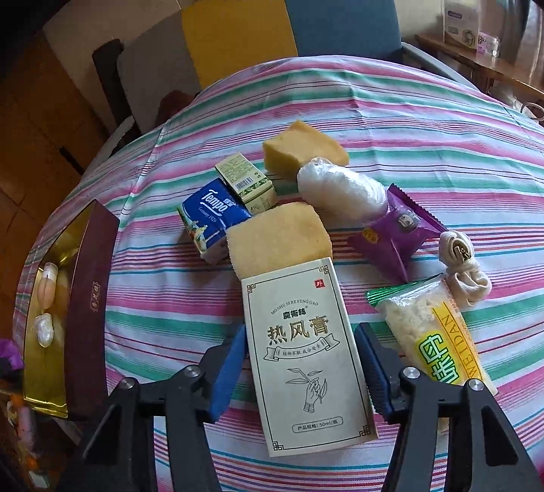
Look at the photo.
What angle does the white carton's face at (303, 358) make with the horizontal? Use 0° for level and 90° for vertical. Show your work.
Normal (right, down, forward): [-0.32, -0.50, -0.81]
Up: [-0.27, -0.50, -0.82]
Result: 3 degrees
